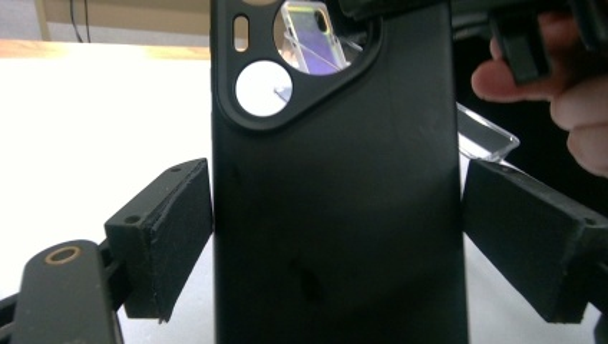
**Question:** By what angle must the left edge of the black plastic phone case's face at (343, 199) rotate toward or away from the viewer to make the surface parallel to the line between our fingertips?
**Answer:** turn it 1° toward the viewer

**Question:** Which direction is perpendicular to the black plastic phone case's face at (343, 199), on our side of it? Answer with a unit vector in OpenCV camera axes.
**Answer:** [-0.02, -0.17, -0.99]

